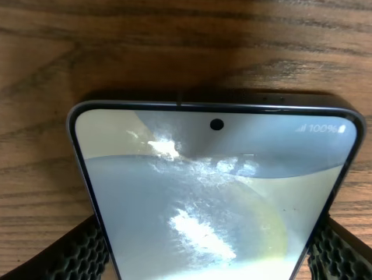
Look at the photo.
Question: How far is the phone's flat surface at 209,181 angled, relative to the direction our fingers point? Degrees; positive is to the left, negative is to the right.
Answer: 1

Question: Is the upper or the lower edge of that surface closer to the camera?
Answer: upper

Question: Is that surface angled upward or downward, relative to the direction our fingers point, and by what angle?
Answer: 7 deg down

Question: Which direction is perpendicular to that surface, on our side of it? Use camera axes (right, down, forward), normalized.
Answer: x=-0.07, y=0.55, z=-0.83

